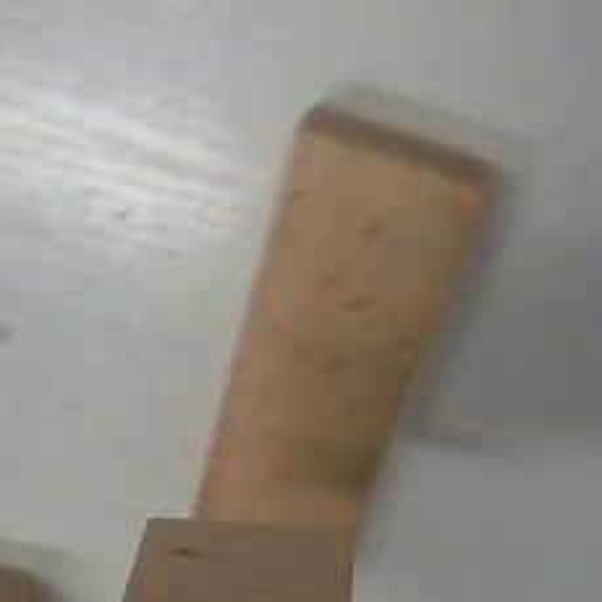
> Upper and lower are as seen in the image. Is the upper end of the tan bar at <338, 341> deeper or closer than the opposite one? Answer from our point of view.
closer
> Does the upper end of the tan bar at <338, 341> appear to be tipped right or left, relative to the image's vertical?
right
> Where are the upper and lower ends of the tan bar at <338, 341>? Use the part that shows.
<410, 122> and <272, 542>
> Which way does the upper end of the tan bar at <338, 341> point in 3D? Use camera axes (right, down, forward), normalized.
x=0.27, y=-0.88, z=-0.38
